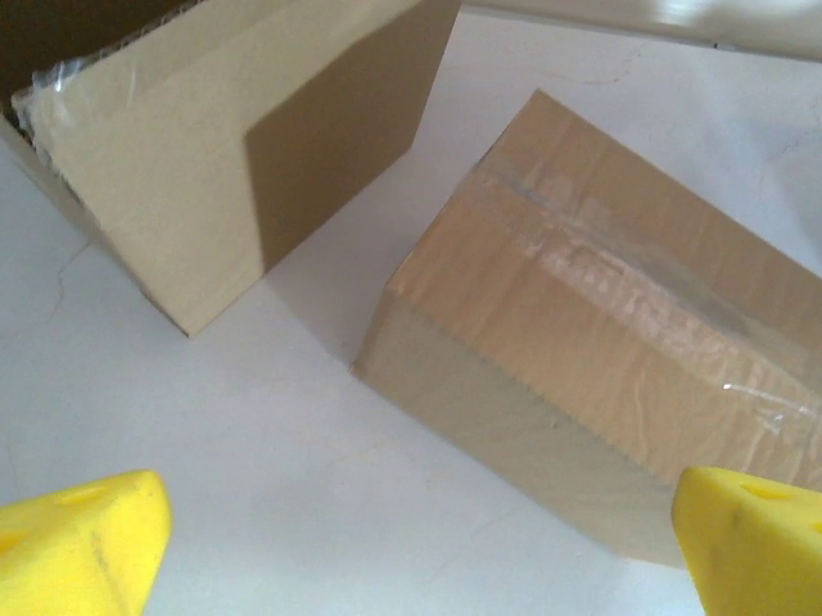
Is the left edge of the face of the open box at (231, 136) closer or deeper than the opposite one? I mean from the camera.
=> closer
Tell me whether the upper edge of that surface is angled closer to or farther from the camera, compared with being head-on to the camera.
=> closer
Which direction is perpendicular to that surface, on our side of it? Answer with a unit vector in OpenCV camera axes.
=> (0.74, 0.68, -0.04)
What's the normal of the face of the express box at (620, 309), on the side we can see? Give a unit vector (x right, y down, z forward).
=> (0.20, -0.33, -0.92)
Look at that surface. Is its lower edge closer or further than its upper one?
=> closer
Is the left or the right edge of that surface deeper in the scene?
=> right
